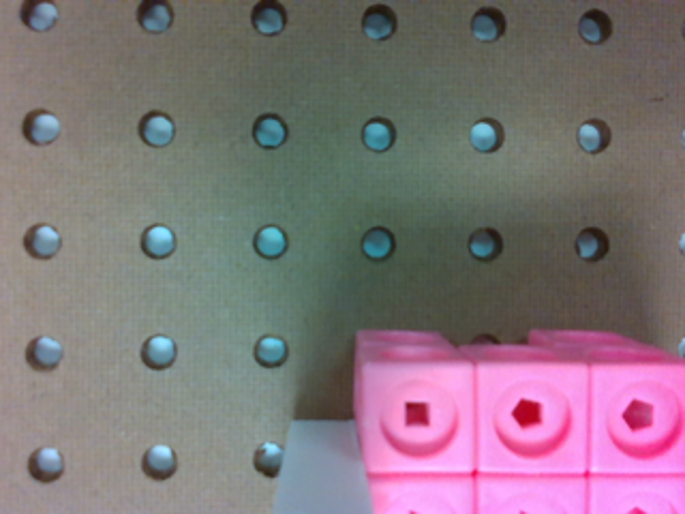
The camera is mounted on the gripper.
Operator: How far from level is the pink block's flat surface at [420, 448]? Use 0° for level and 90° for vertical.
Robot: 4 degrees
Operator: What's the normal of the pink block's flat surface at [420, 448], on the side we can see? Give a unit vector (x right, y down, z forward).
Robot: [0.00, -0.01, -1.00]
